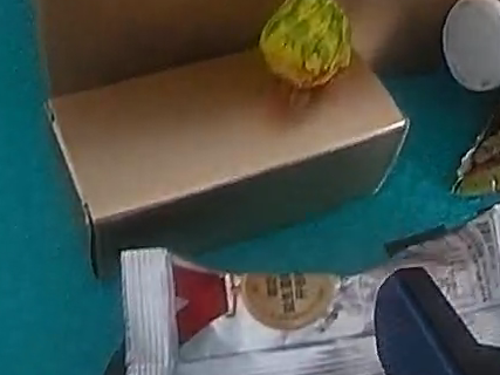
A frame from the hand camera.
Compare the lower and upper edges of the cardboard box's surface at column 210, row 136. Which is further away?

Upper.

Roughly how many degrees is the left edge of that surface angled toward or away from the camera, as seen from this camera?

Toward by 8°.

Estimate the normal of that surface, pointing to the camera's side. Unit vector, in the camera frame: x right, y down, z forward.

x=0.16, y=-0.53, z=-0.83

